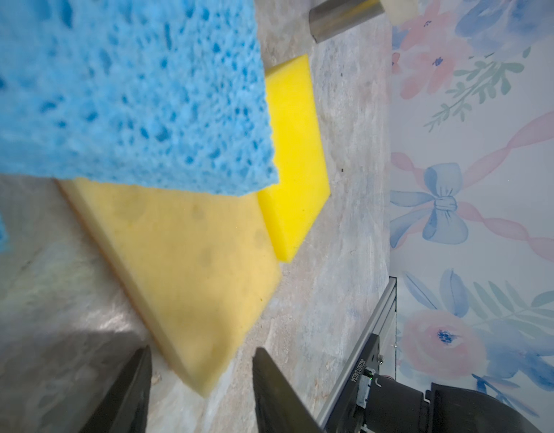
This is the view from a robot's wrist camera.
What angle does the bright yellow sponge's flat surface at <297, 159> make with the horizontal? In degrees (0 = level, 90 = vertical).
1 deg
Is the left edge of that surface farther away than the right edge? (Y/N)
N
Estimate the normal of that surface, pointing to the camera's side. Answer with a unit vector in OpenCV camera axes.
x=0.86, y=0.02, z=-0.51
